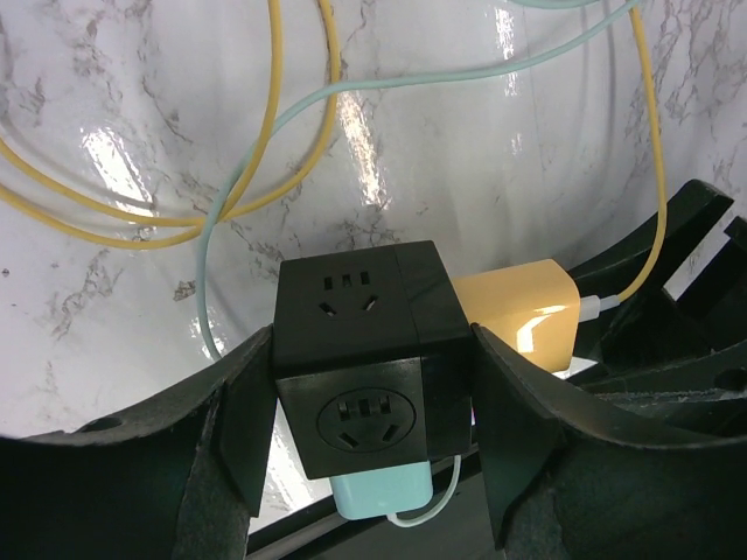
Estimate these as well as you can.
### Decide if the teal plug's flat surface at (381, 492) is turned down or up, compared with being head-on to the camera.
down

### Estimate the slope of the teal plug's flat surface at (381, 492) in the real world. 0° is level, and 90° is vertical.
8 degrees

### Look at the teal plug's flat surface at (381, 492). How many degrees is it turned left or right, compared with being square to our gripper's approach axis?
16 degrees right

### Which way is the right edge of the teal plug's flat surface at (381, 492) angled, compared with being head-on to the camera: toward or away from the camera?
away from the camera

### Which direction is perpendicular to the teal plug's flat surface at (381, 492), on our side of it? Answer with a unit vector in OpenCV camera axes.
(0.25, 0.47, -0.85)

